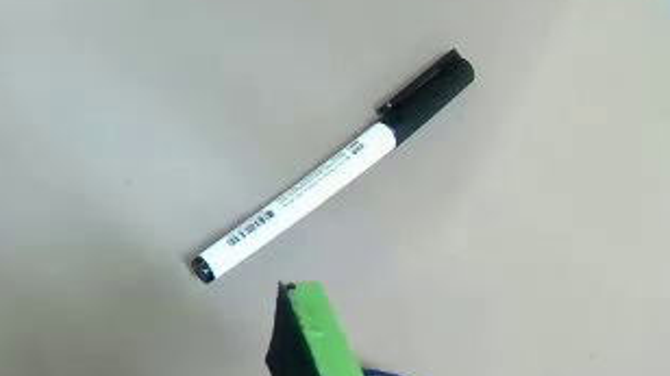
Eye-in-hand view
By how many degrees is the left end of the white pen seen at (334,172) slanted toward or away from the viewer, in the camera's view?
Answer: Toward the viewer by 24°.
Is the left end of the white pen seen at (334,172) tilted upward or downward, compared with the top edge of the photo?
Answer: Downward.
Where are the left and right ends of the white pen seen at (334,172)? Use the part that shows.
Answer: (196,275) and (468,63)
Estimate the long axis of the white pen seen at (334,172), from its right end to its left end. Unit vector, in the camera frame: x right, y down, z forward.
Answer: (-0.74, 0.56, -0.37)
